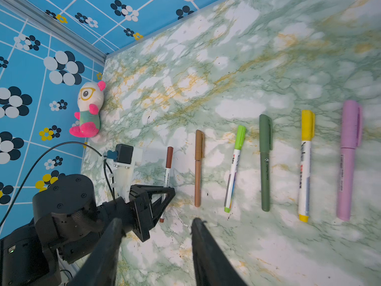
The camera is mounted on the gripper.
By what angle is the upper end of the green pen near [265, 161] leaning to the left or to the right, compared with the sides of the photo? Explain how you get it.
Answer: Ends: upper [265, 114]; lower [265, 211]
Result: 0 degrees
